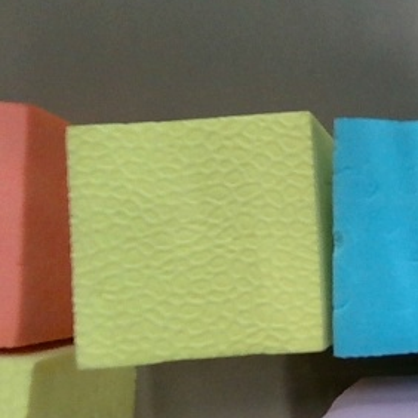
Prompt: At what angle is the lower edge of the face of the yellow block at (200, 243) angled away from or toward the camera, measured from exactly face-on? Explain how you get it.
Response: Normal (right, down, forward): (-0.37, -0.11, -0.92)
Result: toward the camera by 3 deg

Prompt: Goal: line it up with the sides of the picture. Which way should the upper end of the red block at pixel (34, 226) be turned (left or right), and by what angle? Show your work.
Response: Ends: upper (32, 105); lower (36, 345)
Result: turn it right by 1 deg

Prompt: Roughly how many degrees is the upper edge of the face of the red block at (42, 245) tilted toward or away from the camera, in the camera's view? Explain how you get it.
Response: Normal (right, down, forward): (0.88, -0.06, -0.47)
Result: away from the camera by 3 deg

